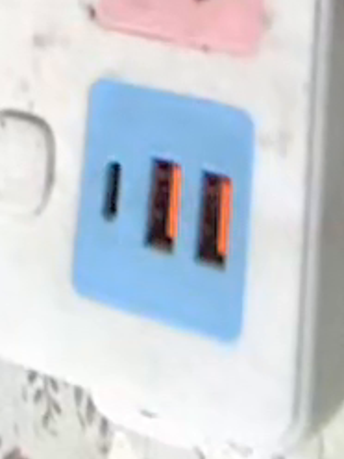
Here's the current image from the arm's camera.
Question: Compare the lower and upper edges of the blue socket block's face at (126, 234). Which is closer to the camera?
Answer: The upper edge

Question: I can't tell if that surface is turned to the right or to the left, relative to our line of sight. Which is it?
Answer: To the left

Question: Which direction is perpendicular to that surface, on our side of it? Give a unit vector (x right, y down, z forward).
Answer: x=-0.44, y=0.14, z=-0.89

